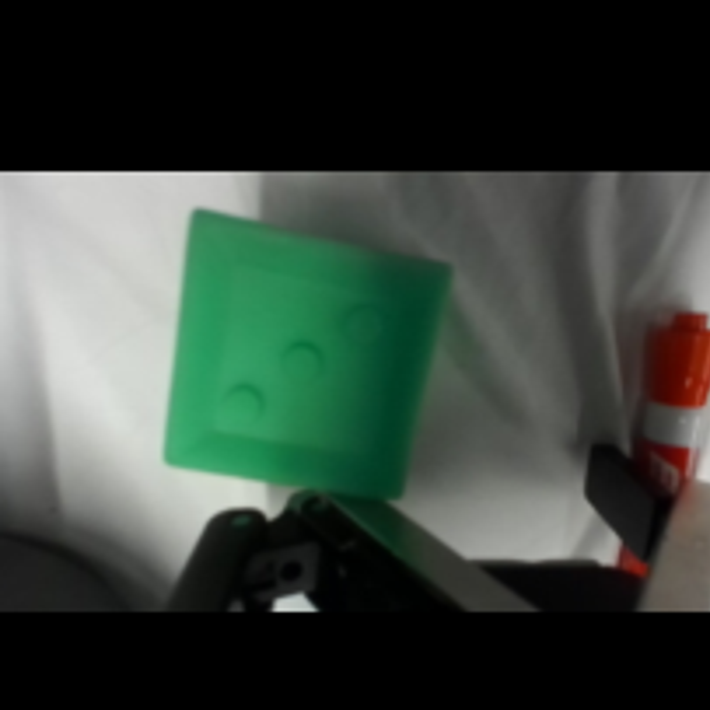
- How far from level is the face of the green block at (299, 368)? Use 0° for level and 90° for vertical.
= 2 degrees
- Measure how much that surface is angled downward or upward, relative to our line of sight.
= down by 8 degrees
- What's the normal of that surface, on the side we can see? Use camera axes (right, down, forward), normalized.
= (-0.05, 0.10, -0.99)
